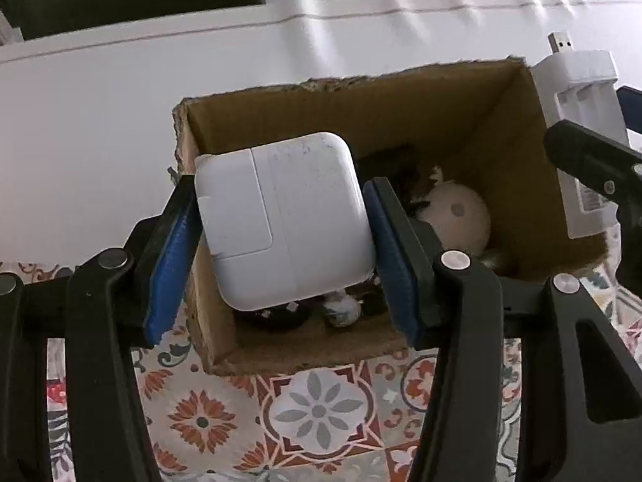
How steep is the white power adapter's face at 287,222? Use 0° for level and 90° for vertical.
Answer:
16 degrees.
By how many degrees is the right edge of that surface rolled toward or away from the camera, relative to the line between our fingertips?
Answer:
0 degrees.
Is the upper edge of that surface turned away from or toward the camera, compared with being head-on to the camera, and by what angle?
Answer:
0 degrees.
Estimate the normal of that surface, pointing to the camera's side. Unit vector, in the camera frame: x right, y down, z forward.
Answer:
x=0.11, y=0.05, z=-0.99
